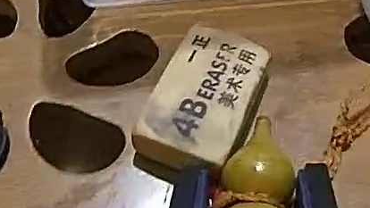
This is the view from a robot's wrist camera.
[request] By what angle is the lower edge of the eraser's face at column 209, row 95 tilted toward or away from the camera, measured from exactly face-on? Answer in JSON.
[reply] {"direction": "toward", "degrees": 34}
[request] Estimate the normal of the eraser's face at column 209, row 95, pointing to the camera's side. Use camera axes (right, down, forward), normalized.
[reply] [0.02, -0.55, -0.84]
